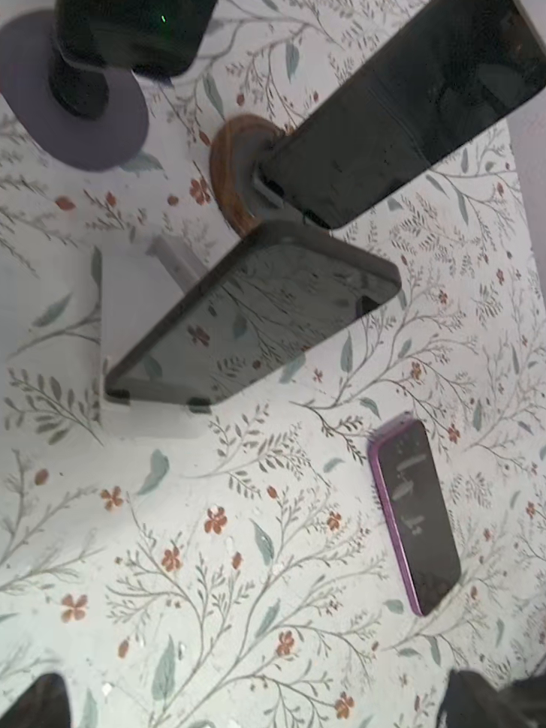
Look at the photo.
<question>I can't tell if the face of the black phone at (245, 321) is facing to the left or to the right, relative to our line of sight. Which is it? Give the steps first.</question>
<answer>Normal (right, down, forward): [0.13, 0.92, -0.36]
Result: Right.</answer>
